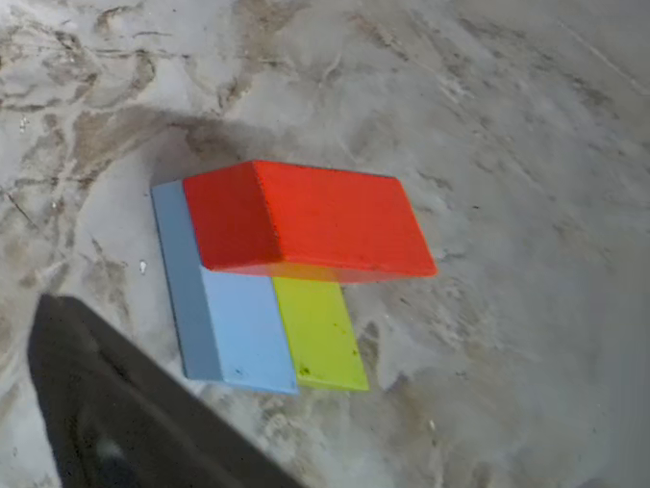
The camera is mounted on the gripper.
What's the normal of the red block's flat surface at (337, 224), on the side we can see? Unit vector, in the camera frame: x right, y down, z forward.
x=0.78, y=-0.22, z=-0.59

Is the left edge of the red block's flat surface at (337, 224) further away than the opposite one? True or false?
false

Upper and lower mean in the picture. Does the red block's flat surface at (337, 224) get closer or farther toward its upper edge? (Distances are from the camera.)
farther

